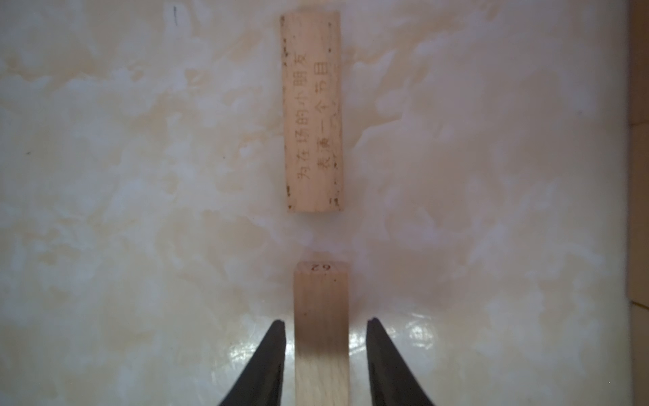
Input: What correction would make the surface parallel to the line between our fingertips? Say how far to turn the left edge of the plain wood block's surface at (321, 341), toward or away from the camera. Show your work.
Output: Normal (right, down, forward): (0.00, 0.04, -1.00)
Line between the fingertips: (1.00, 0.01, 0.01)
Result: 0°
